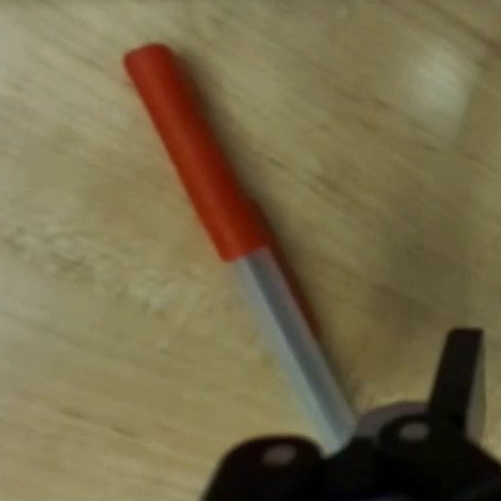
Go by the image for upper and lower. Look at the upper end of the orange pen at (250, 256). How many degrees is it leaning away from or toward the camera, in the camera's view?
7° toward
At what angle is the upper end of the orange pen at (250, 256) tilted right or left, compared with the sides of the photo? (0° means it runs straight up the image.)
27° left
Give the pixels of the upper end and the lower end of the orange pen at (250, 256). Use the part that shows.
(142, 46) and (346, 445)
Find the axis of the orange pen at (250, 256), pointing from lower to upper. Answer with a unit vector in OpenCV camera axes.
[-0.42, -0.90, -0.11]
